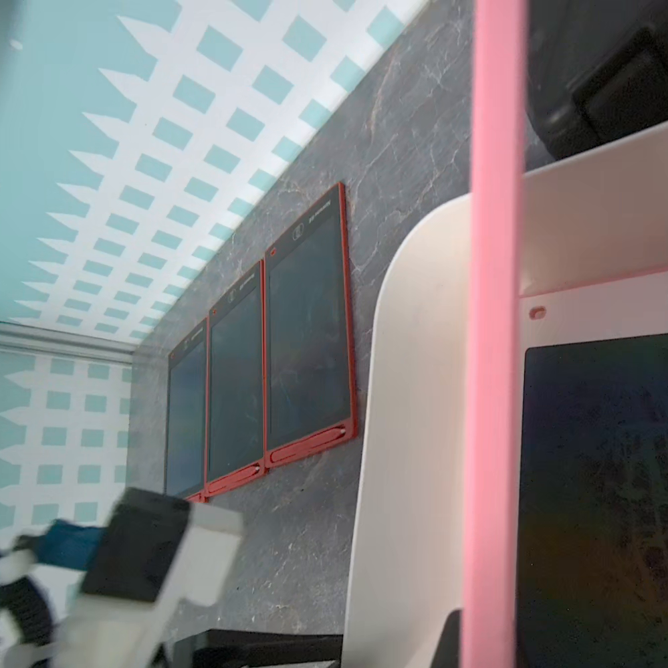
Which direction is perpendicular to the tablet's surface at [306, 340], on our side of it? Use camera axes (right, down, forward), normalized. (-0.83, -0.19, -0.52)
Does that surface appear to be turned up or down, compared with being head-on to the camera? Up.
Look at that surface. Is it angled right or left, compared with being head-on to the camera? Left.
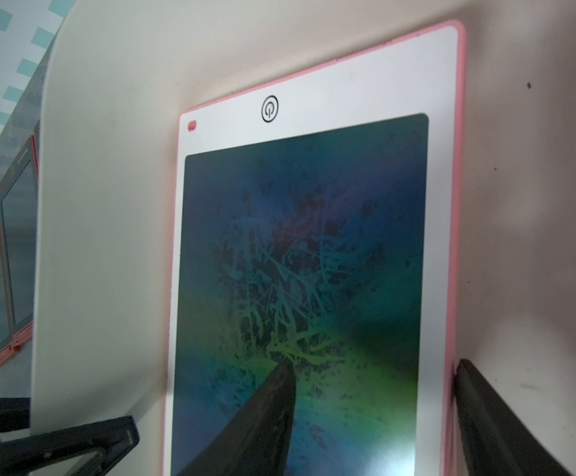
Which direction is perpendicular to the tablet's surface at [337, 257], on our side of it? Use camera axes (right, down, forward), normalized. (-0.69, 0.07, -0.73)
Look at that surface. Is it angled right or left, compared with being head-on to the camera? Left.
